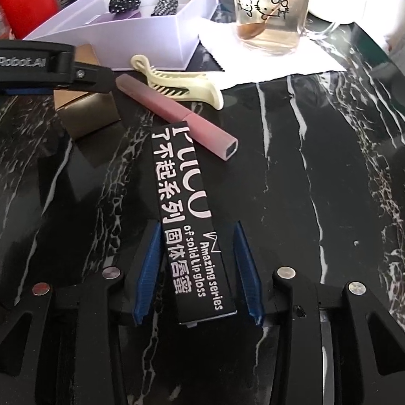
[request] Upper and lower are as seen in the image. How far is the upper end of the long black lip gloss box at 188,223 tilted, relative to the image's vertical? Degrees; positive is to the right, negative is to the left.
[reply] -12
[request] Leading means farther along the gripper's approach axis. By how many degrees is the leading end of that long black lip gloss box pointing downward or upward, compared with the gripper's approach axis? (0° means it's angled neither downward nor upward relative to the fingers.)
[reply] 37° up
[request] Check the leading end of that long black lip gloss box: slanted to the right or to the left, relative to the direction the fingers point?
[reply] Left
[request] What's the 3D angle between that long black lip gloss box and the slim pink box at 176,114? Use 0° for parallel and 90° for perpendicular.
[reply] 34°
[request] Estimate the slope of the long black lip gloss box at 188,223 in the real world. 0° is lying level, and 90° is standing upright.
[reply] 1°
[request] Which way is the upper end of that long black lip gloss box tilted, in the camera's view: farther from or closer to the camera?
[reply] Farther
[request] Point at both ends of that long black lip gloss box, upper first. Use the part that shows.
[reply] 169,122 and 210,322
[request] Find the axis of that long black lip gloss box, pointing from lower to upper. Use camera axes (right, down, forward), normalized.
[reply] x=-0.21, y=-0.86, z=0.46
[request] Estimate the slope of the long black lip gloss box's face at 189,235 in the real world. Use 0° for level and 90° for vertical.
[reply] 1°
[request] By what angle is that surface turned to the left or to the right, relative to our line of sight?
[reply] 8° left
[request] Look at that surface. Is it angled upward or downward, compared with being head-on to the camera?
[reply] Up
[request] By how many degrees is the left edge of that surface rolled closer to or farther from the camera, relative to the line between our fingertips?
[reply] 5° farther
